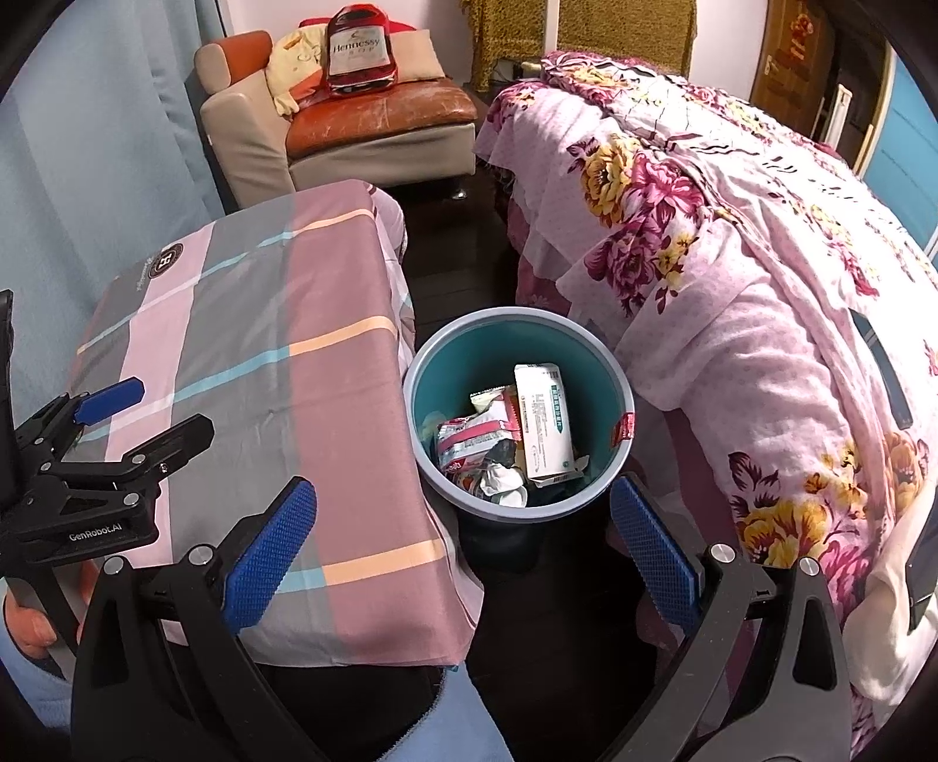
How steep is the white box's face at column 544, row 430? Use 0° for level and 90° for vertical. 21°
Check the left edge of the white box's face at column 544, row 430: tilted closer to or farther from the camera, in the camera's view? closer
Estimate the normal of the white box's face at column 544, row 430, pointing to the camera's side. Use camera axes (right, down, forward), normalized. [0.19, -0.23, -0.96]
